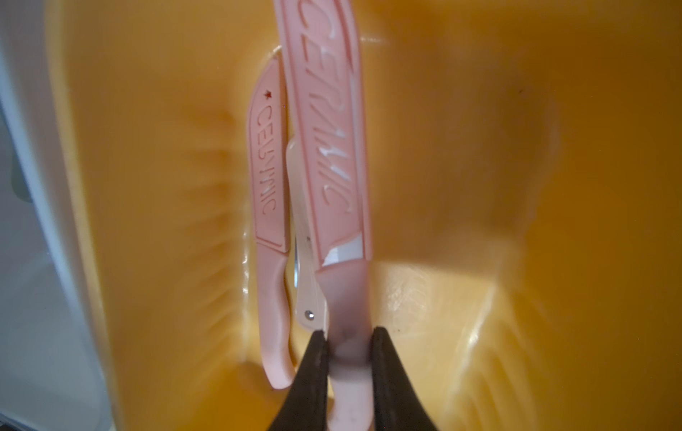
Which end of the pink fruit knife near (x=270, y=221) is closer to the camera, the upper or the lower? The upper end
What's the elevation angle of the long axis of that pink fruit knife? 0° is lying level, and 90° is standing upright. 1°
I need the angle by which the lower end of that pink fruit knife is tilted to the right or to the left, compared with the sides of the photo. To the right by 2°
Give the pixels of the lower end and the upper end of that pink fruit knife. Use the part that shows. (x=275, y=389) and (x=266, y=56)
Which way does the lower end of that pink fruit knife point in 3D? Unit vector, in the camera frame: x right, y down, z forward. x=-0.05, y=0.96, z=0.27
